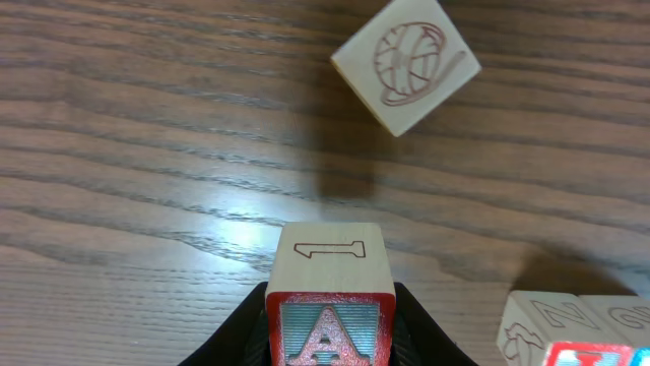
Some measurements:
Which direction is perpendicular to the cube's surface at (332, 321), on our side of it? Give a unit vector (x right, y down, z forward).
[-0.02, 0.27, -0.96]
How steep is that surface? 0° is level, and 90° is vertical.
2 degrees.
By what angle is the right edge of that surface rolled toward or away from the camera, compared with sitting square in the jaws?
Toward by 1 degree.
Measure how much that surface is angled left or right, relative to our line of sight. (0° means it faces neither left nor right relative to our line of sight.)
0 degrees.
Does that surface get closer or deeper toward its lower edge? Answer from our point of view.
Deeper.
